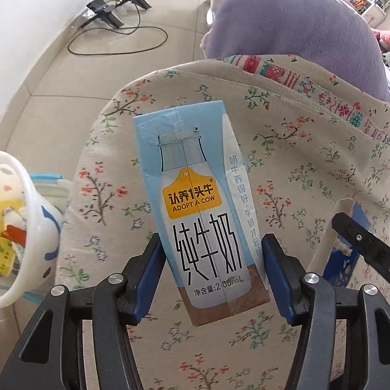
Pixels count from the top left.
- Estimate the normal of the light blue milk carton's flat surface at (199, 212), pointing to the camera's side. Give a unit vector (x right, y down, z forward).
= x=0.01, y=-0.05, z=-1.00
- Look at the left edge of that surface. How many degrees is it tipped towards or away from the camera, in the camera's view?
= 2° towards.
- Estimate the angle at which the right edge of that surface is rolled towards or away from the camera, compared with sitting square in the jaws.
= 6° away.
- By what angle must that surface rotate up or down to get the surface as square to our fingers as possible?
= Turn it 21° down.
